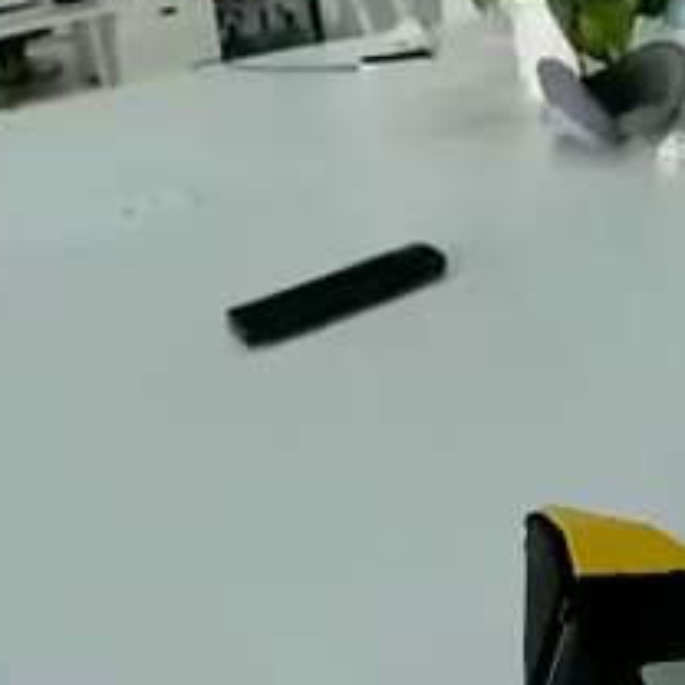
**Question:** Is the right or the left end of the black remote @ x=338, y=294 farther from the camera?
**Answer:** the right end

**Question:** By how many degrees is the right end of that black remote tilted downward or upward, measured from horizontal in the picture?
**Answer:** 21 deg upward

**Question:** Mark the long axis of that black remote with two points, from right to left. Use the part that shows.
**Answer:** x=443, y=253 and x=232, y=333

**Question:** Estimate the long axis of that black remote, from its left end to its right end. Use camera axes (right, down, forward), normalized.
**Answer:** x=0.86, y=-0.34, z=0.38

